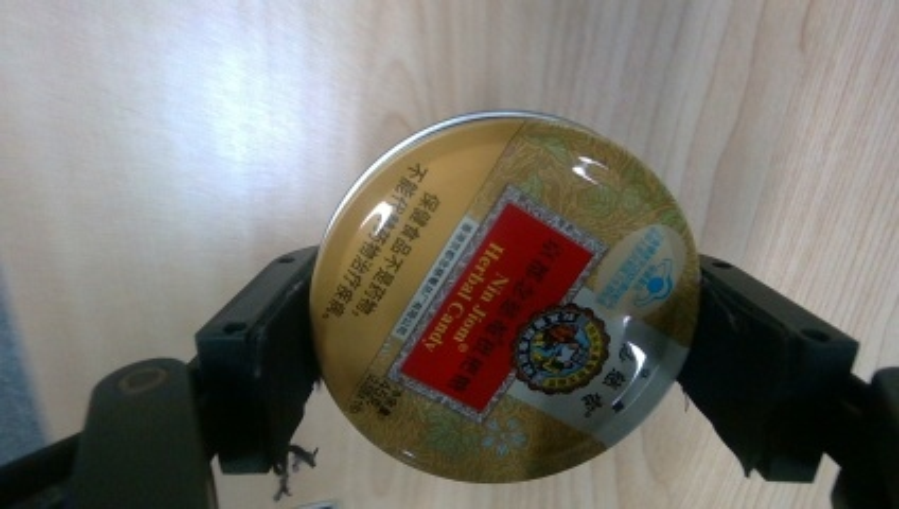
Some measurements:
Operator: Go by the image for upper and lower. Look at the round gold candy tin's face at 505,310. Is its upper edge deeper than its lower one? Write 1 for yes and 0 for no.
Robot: 0
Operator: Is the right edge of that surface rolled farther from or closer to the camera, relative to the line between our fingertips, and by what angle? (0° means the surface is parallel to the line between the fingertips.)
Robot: 2 degrees farther.
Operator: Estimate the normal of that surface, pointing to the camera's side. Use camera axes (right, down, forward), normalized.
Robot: [0.05, 0.28, -0.96]
